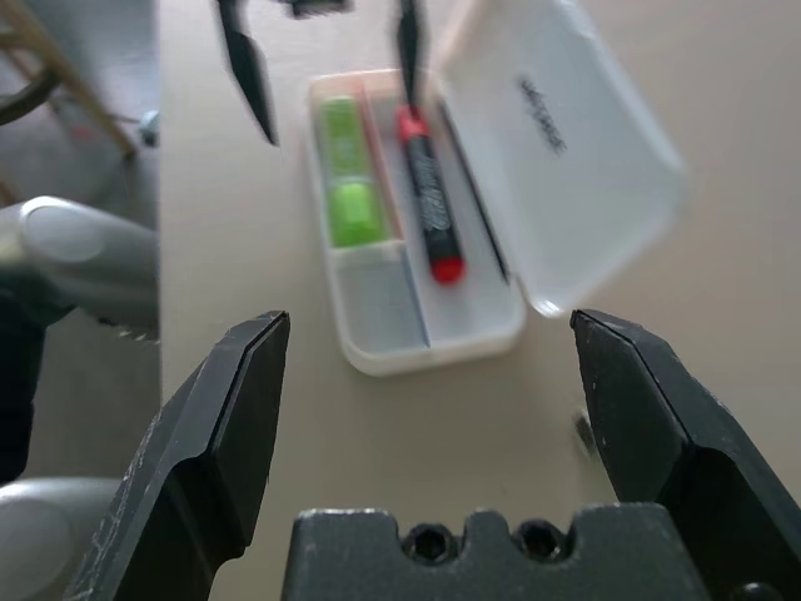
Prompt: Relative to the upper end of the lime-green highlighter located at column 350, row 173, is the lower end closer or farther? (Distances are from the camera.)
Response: closer

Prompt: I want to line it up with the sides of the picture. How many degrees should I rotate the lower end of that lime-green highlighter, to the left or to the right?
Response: turn it to the left by 8°

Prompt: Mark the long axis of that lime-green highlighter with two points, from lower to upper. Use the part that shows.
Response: column 360, row 244 and column 338, row 96

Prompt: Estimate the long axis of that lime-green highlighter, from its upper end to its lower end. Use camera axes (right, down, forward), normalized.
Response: (0.16, 0.83, -0.54)

